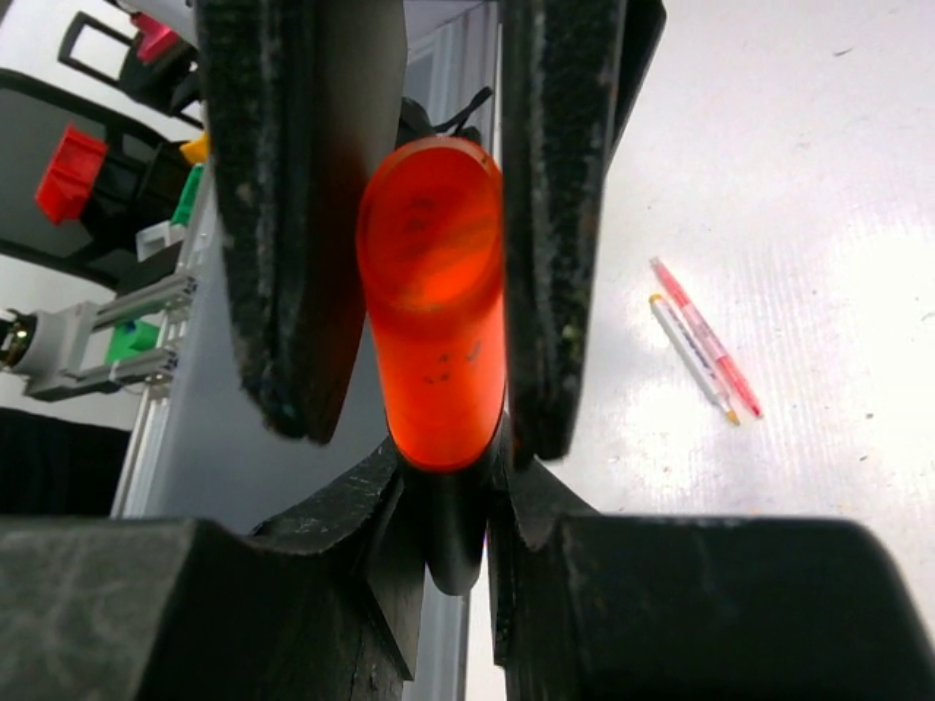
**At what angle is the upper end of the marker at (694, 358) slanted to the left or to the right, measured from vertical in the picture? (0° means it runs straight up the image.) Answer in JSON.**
{"direction": "left", "degrees": 33}

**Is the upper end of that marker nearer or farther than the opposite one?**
Farther.

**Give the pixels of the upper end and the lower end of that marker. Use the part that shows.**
(652, 295) and (737, 424)

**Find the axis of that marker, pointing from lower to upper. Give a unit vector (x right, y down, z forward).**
[-0.30, -0.77, 0.55]

